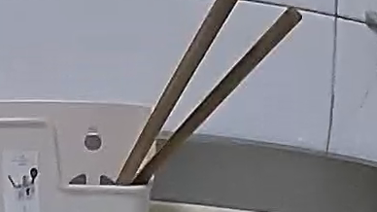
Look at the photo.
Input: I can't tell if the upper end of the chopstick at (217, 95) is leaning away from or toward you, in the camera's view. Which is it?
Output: toward me
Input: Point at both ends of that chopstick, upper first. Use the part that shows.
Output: (298, 10) and (135, 184)
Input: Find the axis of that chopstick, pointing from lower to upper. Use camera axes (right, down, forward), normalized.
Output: (0.61, -0.70, -0.37)
